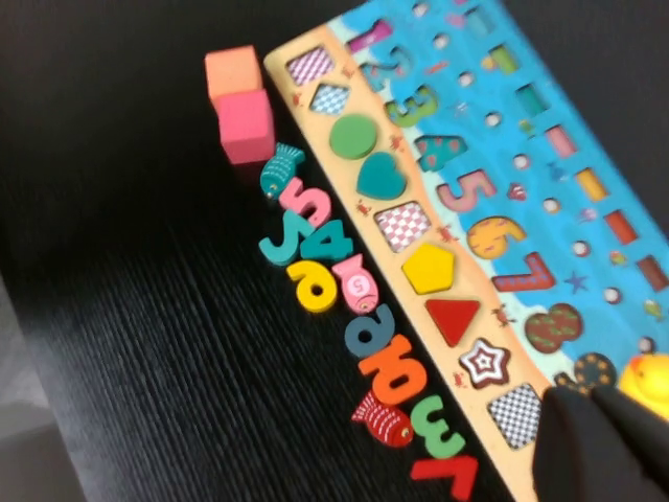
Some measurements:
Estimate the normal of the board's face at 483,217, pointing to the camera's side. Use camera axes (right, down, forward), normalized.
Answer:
[-0.01, -0.34, -0.94]
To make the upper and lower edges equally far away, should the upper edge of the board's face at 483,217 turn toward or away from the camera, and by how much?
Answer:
turn it 23 degrees toward the camera
